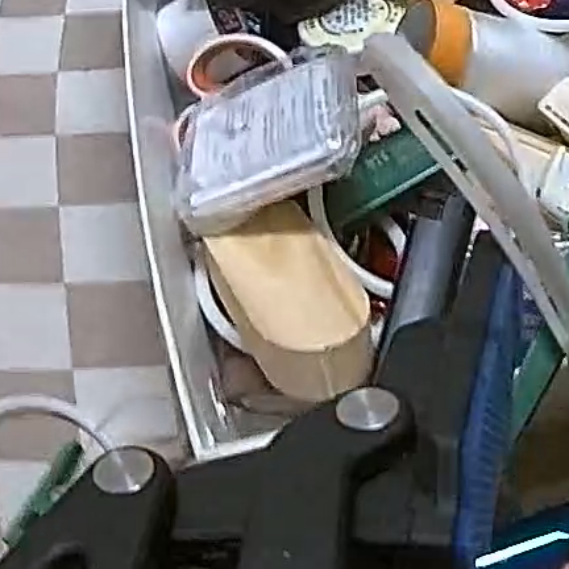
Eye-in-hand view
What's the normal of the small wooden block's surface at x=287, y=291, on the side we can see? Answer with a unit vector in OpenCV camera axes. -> (-0.11, -0.73, -0.68)
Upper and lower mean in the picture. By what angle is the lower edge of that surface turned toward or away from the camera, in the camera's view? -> 47 deg toward
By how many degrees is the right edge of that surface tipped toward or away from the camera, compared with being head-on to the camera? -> 9 deg toward
